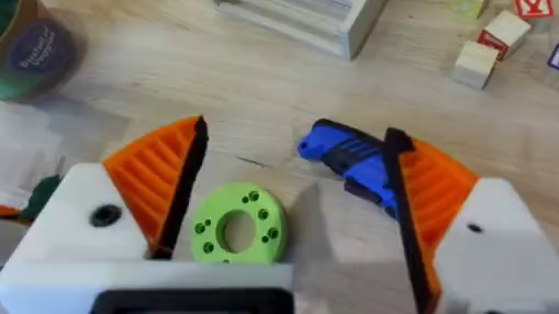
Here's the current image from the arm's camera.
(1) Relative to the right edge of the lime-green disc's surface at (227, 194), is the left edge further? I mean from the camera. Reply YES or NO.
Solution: YES
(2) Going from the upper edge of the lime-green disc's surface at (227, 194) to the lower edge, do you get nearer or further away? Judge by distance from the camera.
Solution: nearer
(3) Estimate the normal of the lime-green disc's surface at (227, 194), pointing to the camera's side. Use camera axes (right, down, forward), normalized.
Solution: (-0.22, -0.26, -0.94)
